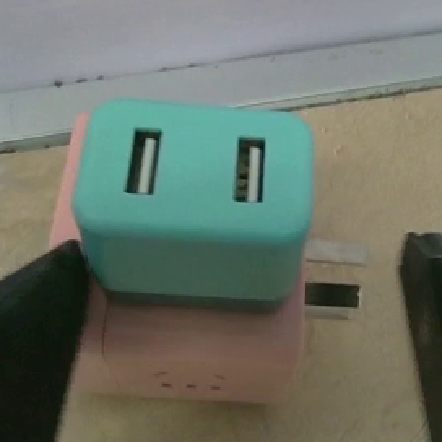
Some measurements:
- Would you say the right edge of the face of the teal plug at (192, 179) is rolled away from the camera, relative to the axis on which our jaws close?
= yes
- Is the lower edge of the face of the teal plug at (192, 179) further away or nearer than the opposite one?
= nearer
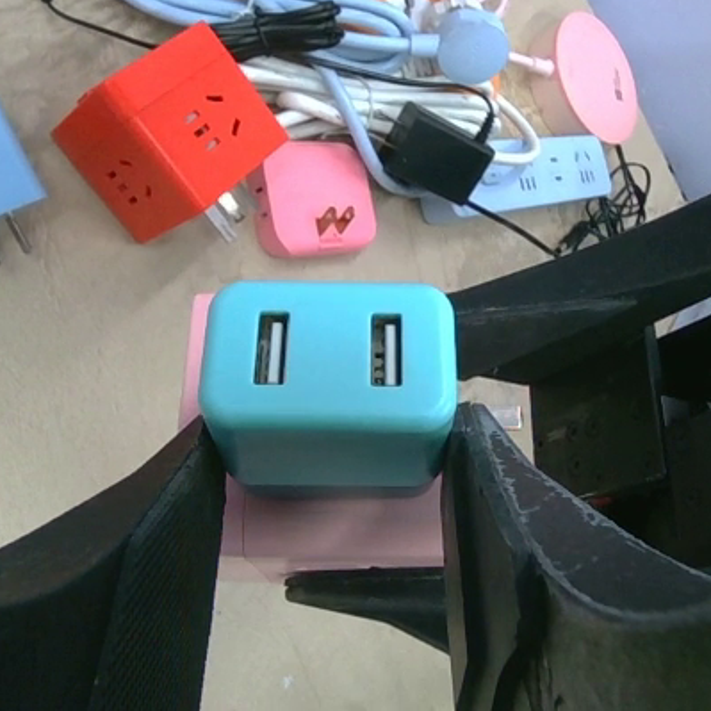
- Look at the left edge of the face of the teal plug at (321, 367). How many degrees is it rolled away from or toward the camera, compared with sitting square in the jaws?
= away by 1°
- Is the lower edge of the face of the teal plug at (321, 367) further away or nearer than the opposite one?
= nearer
